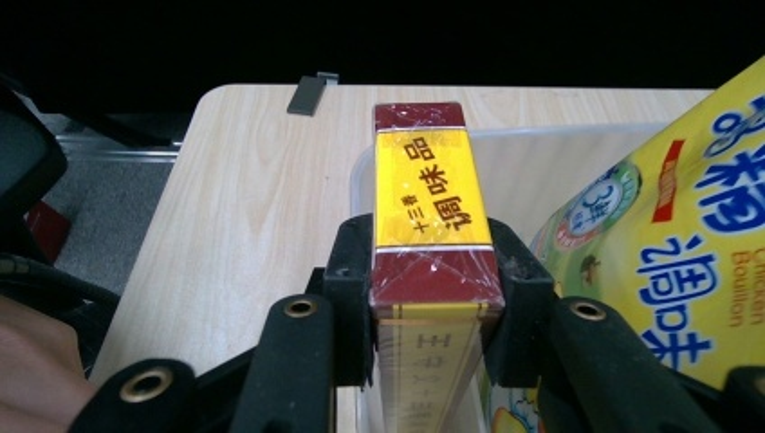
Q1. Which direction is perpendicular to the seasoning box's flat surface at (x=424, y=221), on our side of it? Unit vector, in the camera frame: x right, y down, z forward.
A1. x=0.01, y=-0.57, z=-0.82

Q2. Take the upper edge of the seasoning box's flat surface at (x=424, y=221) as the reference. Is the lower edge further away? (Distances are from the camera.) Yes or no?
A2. no

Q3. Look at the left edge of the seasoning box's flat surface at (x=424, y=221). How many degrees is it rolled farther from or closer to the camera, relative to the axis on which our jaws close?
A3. 0°

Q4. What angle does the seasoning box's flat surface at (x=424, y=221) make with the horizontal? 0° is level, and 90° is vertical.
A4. 0°

